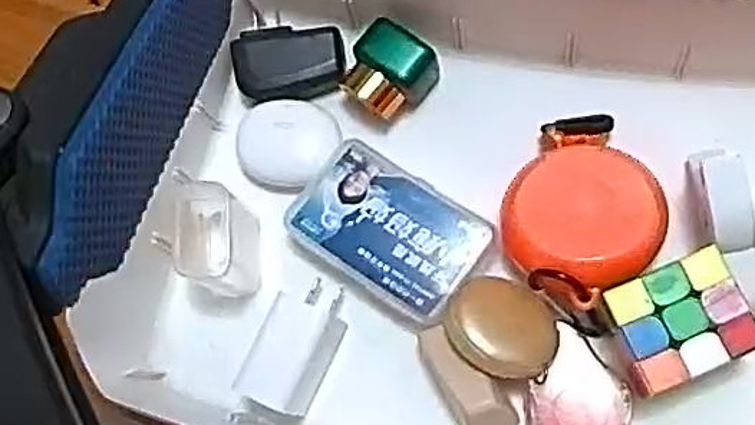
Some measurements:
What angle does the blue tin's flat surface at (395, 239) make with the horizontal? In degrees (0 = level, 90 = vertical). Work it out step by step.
Normal (right, down, forward): (-0.15, -0.20, -0.97)
Up: (-0.14, -0.21, -0.97)
Result: 1 degree
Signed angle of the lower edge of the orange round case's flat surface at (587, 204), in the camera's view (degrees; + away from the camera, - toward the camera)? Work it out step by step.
Normal (right, down, forward): (-0.13, -0.37, -0.92)
Result: -22
